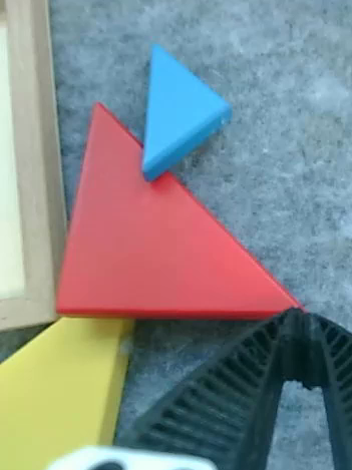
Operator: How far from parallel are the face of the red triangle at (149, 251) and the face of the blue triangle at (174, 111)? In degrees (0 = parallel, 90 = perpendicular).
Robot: 1°
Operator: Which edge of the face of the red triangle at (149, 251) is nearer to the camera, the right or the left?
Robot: right
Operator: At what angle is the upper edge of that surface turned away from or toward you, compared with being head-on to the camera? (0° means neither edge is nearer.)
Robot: 16° away
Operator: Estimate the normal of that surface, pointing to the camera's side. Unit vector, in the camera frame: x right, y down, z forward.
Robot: x=-0.27, y=-0.29, z=-0.92
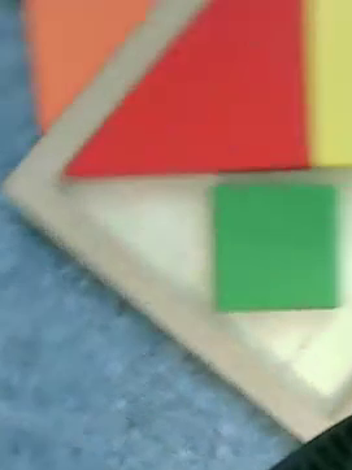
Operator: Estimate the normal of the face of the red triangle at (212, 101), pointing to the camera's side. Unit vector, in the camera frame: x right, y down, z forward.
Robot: x=-0.34, y=0.00, z=-0.94
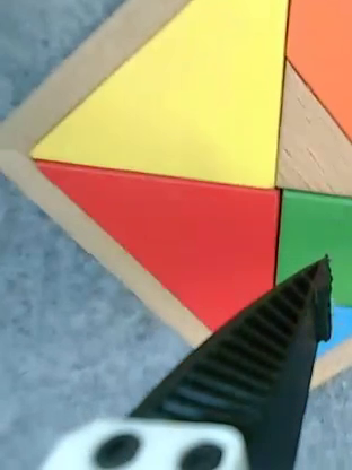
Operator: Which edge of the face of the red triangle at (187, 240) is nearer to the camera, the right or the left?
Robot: right
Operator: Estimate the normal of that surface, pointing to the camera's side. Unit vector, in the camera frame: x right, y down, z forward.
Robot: x=-0.35, y=0.45, z=-0.82
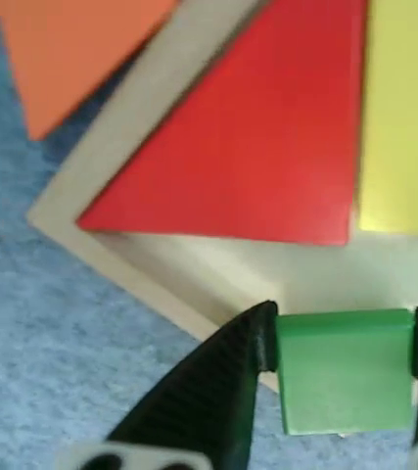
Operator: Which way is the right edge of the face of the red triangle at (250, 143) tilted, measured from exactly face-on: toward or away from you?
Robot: toward
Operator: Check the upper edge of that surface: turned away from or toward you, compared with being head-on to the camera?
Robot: toward
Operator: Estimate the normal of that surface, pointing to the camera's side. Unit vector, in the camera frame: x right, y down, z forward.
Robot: x=-0.29, y=0.54, z=-0.79
